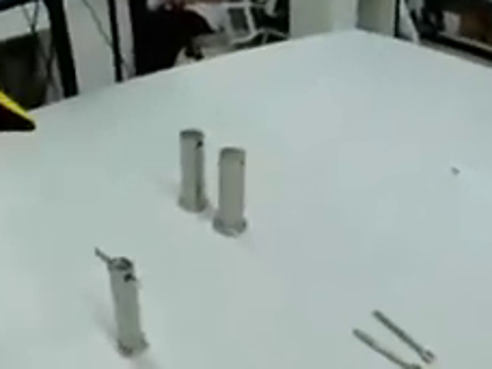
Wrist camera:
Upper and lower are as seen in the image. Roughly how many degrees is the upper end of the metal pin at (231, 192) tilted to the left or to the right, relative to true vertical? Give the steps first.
Ends: upper (232, 149); lower (229, 235)
Axis, lower to upper (right, down, forward): [0.05, -0.88, -0.48]
Up: [0.04, -0.87, -0.50]
Result: Right by 1 deg

